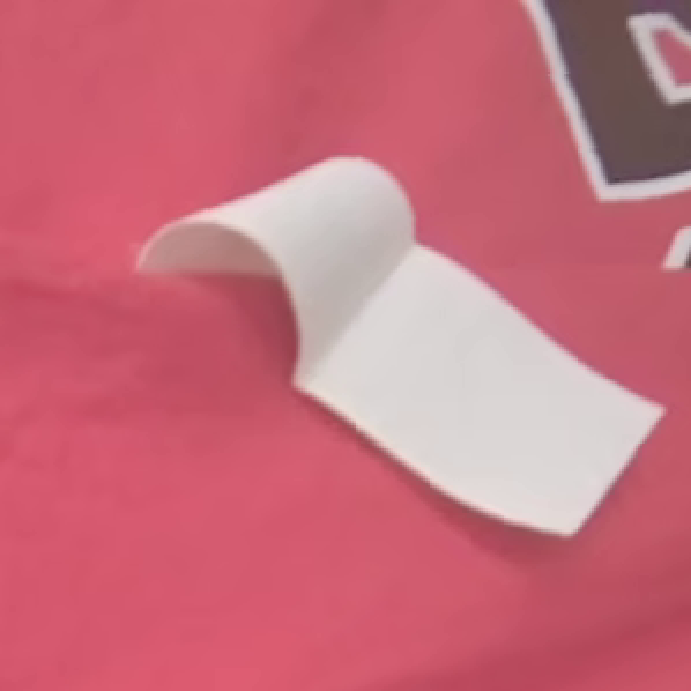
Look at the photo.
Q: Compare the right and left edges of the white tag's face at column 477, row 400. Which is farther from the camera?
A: right
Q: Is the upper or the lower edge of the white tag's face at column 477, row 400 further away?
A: upper
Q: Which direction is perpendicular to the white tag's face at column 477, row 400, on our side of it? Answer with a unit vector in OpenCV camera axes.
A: x=0.39, y=-0.53, z=-0.75
